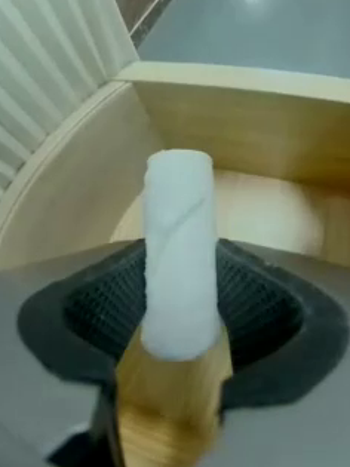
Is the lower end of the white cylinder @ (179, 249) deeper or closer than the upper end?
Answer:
deeper
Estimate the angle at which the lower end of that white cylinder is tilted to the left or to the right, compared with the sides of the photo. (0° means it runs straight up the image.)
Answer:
1° right
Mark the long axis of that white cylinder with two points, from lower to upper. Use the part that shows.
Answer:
(180, 359) and (178, 150)
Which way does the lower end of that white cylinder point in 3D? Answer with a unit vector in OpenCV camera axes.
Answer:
(0.01, 1.00, 0.09)
